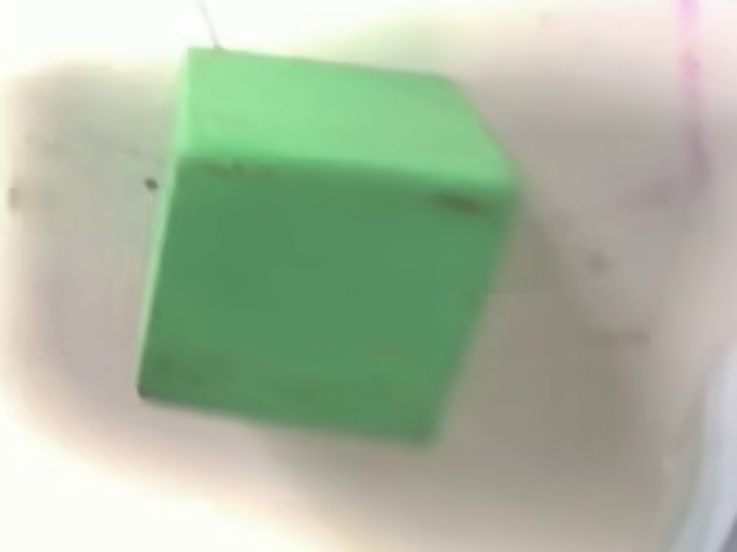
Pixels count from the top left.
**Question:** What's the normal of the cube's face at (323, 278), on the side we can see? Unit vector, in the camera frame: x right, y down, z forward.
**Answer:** x=0.15, y=0.46, z=-0.88

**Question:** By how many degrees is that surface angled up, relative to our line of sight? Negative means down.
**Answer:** -28

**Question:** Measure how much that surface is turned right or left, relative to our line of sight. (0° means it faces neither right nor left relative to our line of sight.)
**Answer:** right by 7°

